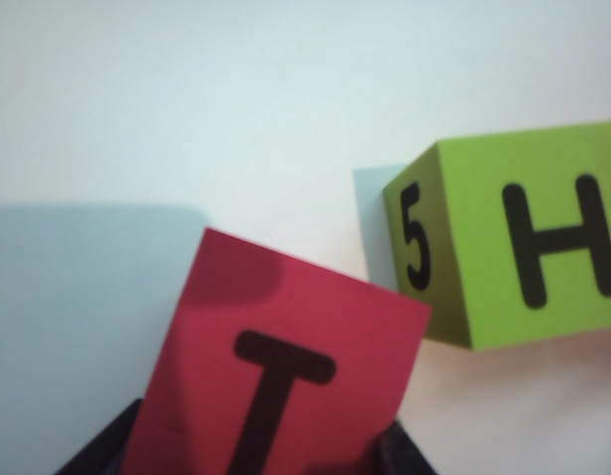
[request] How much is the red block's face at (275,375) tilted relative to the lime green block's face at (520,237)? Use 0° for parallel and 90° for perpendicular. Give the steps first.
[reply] Normal (right, down, forward): [0.11, -0.07, -0.99]
Other normal: [0.10, -0.14, -0.99]
Result: 4°
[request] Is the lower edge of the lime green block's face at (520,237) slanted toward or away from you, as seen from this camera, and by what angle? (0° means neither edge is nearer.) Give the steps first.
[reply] Normal (right, down, forward): [0.10, -0.14, -0.99]
Result: toward by 9°
